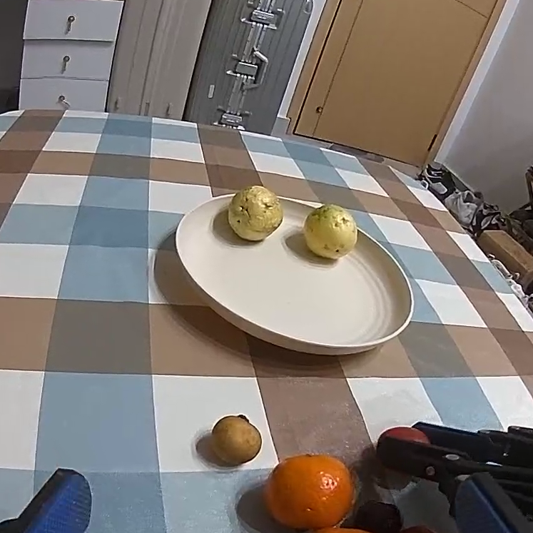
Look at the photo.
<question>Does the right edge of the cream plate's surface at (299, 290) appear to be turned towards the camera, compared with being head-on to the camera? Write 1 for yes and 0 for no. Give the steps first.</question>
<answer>Normal (right, down, forward): x=0.28, y=-0.78, z=-0.56
Result: 0</answer>
